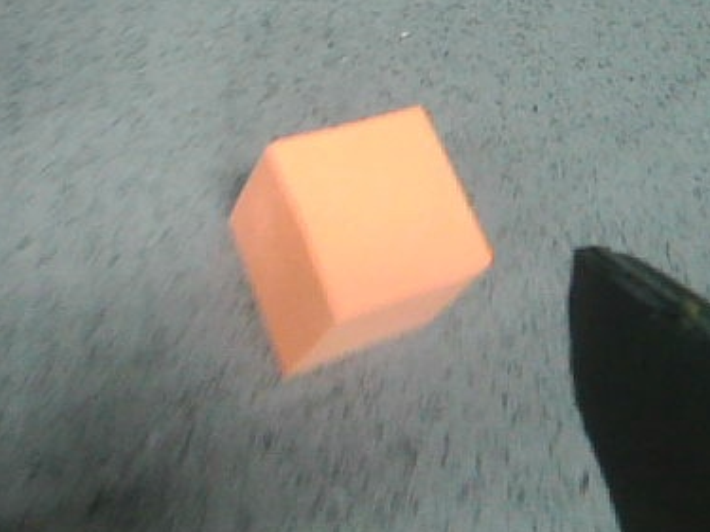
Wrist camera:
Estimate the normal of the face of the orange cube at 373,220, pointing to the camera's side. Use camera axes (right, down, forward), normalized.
(0.33, -0.36, -0.87)
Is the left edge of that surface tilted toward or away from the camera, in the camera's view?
Toward the camera
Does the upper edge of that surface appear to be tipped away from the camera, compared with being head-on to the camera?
Yes
